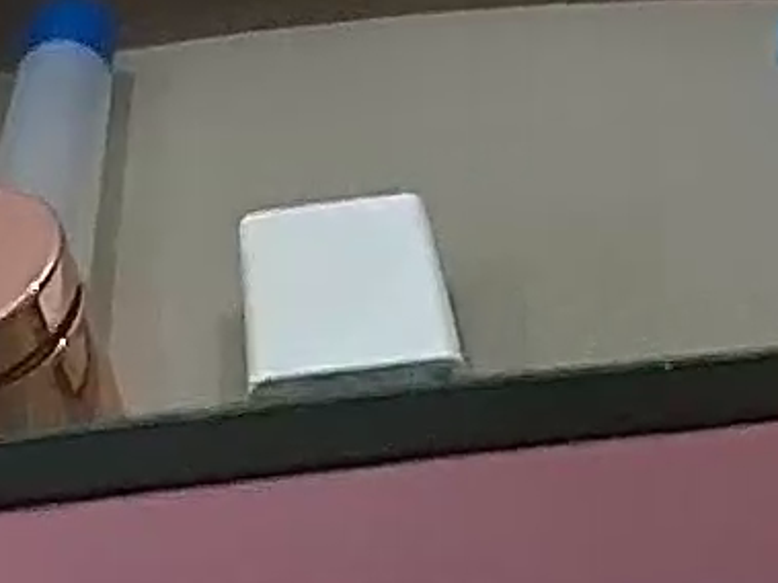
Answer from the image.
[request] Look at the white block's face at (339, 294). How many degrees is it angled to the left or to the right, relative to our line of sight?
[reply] to the left by 6°
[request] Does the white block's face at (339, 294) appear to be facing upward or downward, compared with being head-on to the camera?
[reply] upward
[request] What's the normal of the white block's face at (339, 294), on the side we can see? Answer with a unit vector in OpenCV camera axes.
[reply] (-0.04, -0.73, -0.68)
